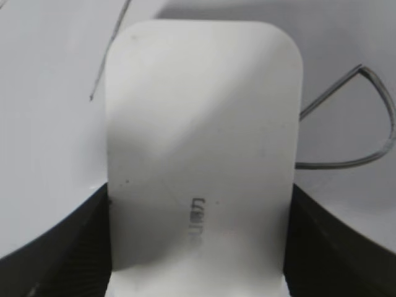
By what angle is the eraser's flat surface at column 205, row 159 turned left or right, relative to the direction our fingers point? left by 3°
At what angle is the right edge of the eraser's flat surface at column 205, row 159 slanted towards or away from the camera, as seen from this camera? 0°
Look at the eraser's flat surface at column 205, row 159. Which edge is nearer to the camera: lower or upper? the upper edge
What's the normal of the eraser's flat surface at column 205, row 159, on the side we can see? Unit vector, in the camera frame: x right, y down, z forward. [-0.03, 0.20, -0.98]
